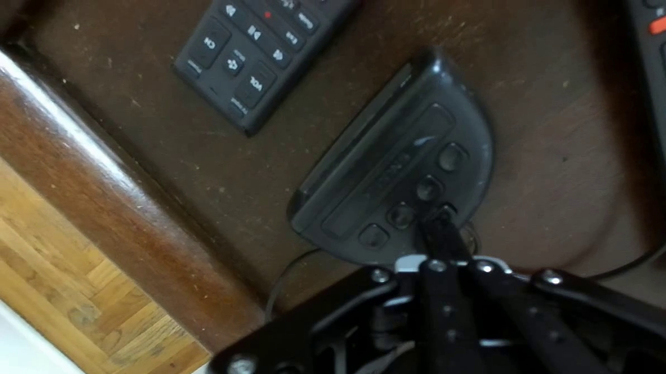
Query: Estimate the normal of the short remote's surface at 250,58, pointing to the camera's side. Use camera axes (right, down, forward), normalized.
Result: (-0.19, 0.36, -0.91)
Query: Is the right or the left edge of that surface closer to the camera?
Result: The right edge
